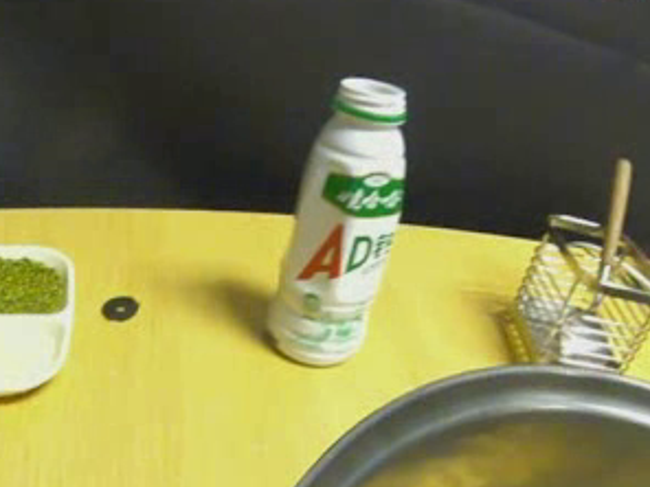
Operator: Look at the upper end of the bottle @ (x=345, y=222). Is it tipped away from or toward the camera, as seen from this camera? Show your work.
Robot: Ends: upper (x=374, y=80); lower (x=309, y=364)
Axis, lower to upper (right, down, forward): (0.20, -0.91, -0.37)
Result: Toward the camera.
